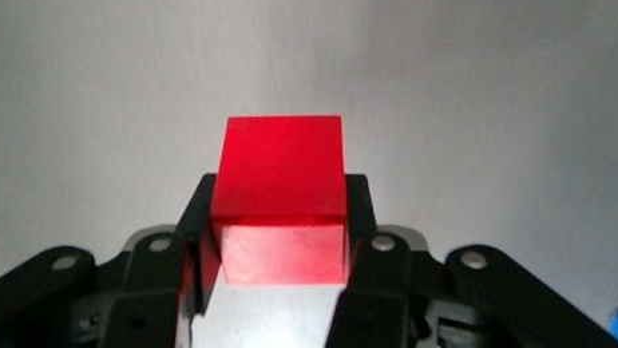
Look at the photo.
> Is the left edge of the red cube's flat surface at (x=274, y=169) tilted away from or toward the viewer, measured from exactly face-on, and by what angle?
4° away.
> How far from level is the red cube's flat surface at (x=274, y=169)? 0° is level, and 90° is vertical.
87°.
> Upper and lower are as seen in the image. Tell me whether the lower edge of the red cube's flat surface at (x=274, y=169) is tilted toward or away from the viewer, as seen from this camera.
Toward.
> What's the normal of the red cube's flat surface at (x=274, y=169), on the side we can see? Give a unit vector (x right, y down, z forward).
[-0.01, -0.64, -0.77]
